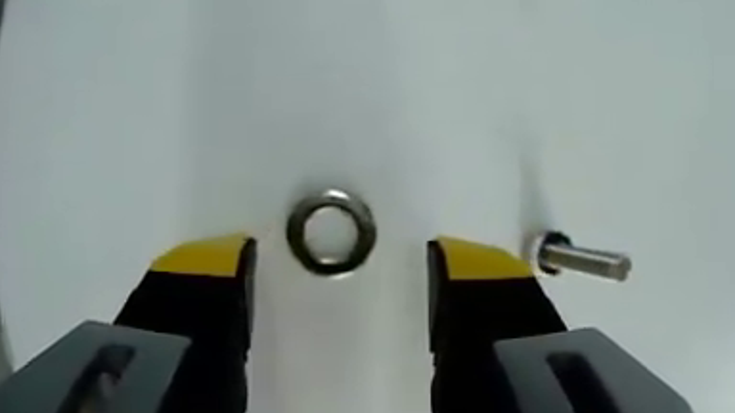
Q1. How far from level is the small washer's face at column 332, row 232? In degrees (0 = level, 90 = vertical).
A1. 1°

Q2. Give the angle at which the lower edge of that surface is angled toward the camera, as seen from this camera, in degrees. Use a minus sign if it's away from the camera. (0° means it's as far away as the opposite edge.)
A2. -4

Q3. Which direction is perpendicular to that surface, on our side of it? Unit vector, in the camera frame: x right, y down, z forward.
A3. [0.07, 0.01, -1.00]

